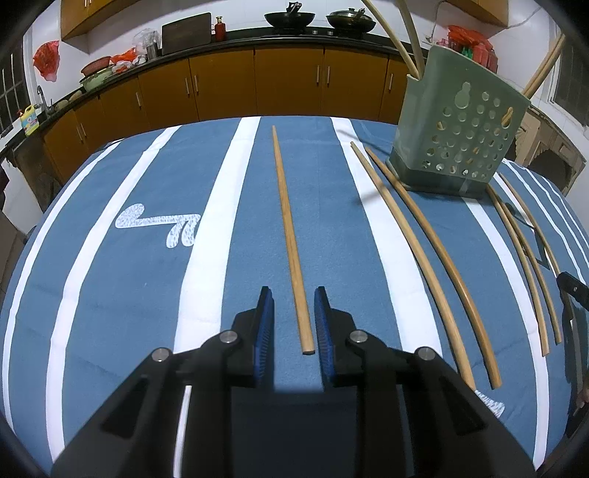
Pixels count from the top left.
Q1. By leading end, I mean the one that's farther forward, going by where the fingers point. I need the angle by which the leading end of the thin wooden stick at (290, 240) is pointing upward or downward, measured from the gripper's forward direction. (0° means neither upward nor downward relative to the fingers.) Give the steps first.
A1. Ends: upper (273, 125); lower (309, 354)
Axis, lower to upper (right, down, forward): x=-0.13, y=-0.77, z=0.63
Fingers: x=-0.01, y=-0.26, z=0.97
Result: upward by 36 deg

